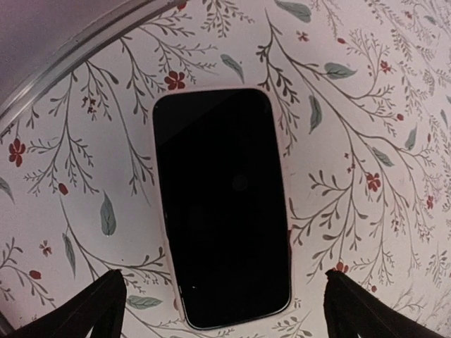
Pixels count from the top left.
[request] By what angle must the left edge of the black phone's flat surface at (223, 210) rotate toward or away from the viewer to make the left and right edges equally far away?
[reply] turn it 8° away from the viewer
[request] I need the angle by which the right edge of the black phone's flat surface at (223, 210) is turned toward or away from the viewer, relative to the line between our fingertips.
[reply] 9° away
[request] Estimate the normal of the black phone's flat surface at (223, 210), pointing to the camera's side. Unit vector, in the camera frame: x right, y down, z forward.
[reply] x=0.15, y=-0.03, z=-0.99
